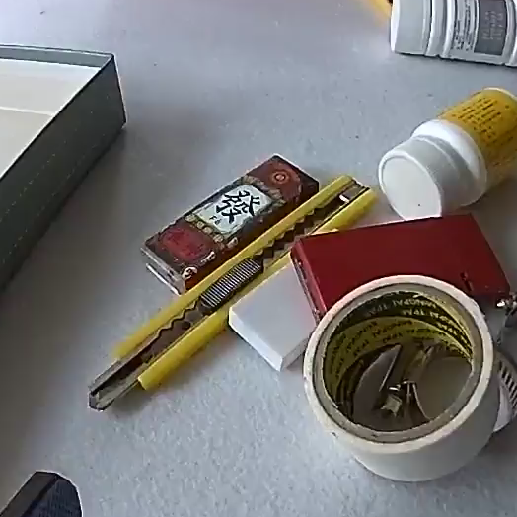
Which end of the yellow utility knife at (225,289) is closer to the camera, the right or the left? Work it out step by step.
Ends: right (361,175); left (92,407)
Axis, left to right (right, down, forward): (0.68, -0.58, 0.45)
Result: the left end
